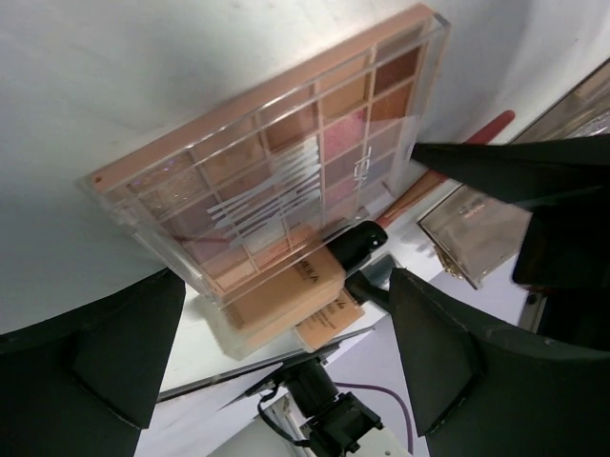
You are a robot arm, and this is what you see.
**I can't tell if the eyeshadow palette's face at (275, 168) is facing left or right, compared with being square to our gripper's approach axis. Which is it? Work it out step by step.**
Normal (right, down, forward): [0.56, 0.71, -0.44]
Fingers: [0.00, -0.77, 0.64]
Result: right

